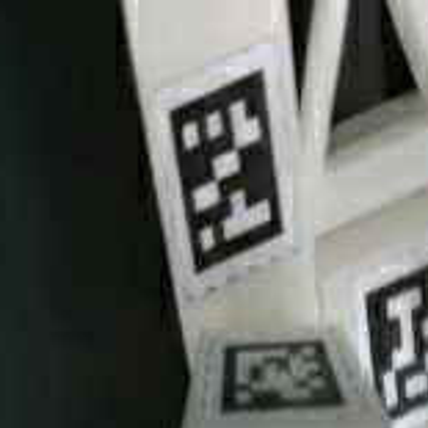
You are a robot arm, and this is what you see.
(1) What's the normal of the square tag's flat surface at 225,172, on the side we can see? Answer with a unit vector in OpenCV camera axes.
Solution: x=0.00, y=0.23, z=-0.97
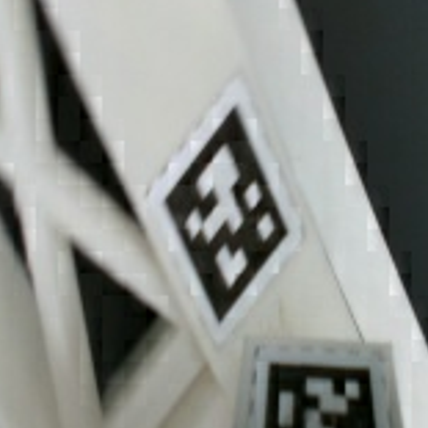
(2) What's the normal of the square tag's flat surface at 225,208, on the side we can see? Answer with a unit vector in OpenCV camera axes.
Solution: x=-0.08, y=0.17, z=-0.98
